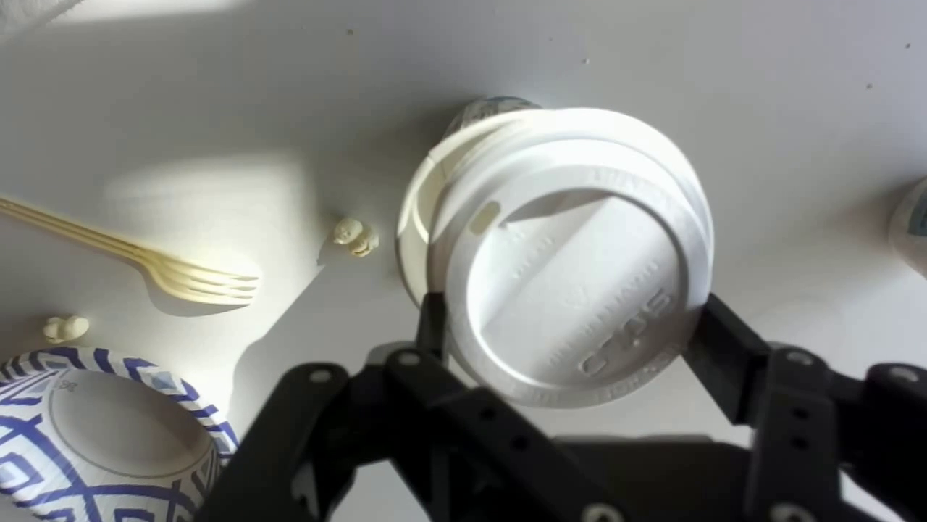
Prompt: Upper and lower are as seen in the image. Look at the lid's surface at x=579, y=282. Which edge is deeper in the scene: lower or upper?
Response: Lower.

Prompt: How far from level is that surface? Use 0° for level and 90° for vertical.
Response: 9 deg.

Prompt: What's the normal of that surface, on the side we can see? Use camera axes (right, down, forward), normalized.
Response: x=-0.04, y=0.33, z=-0.94

